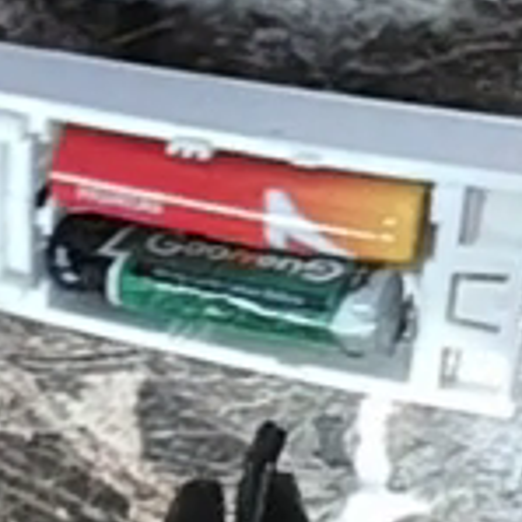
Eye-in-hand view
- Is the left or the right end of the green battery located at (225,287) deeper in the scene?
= Left
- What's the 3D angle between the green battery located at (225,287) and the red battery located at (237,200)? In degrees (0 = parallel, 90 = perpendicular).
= 1°
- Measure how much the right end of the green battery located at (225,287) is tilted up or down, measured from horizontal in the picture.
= Down by 12°
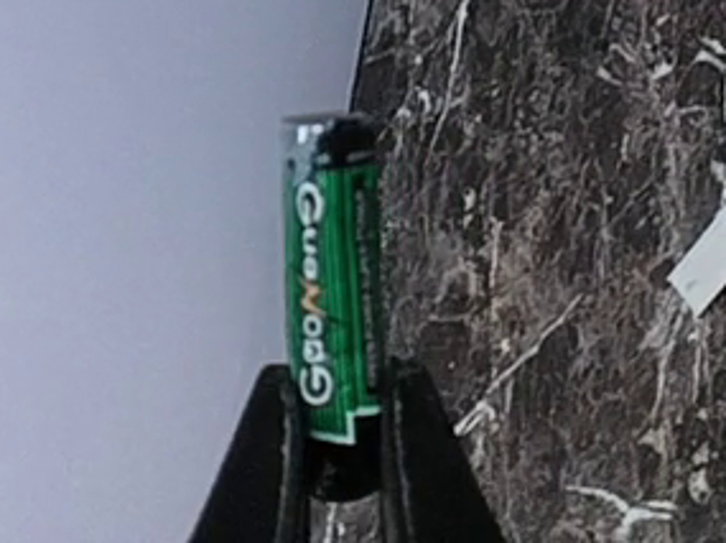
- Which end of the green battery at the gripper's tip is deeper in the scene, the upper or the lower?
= Lower
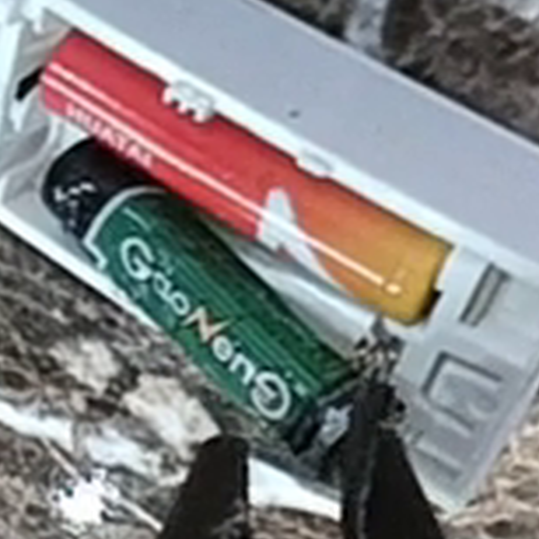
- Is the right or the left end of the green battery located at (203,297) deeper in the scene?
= Left
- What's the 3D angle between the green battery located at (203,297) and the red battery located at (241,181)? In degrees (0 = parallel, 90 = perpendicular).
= 13°
